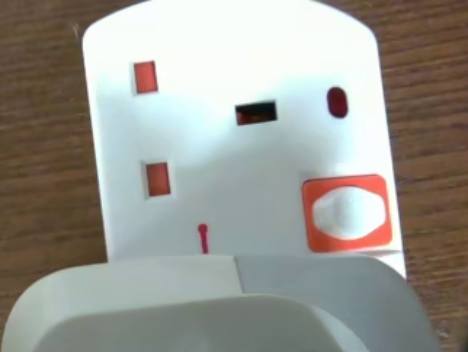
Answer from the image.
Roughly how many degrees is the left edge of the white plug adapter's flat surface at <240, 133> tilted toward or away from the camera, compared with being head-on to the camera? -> 9° toward the camera
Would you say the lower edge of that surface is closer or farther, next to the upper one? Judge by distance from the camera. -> Closer
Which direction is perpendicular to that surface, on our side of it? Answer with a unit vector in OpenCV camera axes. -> [0.14, -0.18, -0.97]
